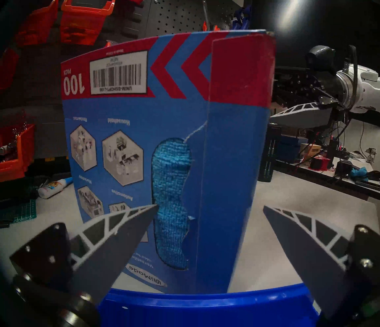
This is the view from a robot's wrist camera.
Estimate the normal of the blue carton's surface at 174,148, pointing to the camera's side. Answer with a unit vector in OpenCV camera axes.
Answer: (-0.45, 0.27, -0.85)
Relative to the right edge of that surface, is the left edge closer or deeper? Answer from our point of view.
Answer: deeper
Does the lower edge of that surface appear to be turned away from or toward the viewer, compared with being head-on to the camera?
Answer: away
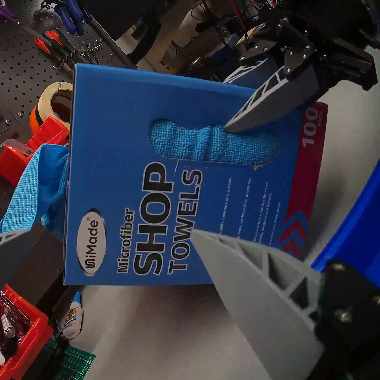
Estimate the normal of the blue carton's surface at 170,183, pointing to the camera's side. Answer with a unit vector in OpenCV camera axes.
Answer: (0.42, 0.26, -0.87)
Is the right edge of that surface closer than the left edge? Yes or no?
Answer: no
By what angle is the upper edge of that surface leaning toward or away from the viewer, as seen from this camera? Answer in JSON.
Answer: {"direction": "toward", "degrees": 15}
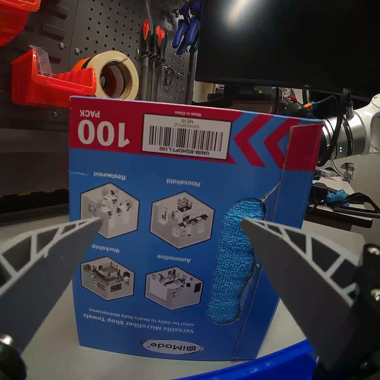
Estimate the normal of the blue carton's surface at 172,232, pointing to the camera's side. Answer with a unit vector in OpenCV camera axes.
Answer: (0.04, 0.29, -0.96)
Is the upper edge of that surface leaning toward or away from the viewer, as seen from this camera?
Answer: toward
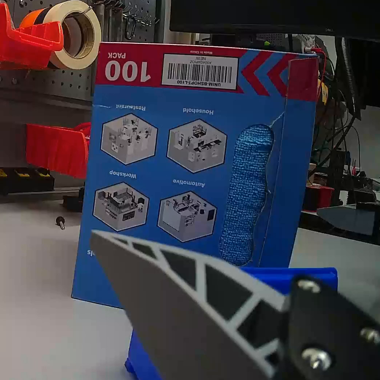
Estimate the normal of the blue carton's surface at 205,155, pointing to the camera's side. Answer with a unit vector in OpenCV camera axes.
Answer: (0.15, 0.19, -0.97)
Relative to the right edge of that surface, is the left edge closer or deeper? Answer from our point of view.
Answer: closer
